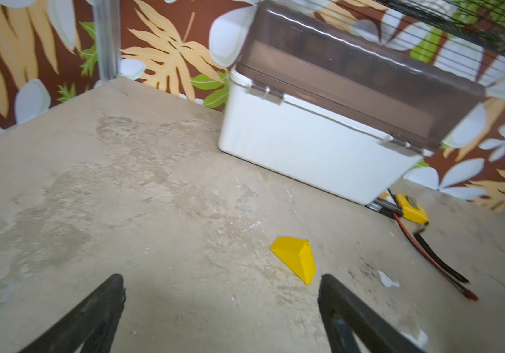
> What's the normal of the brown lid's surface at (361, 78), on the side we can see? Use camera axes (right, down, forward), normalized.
(-0.08, 0.57, -0.82)
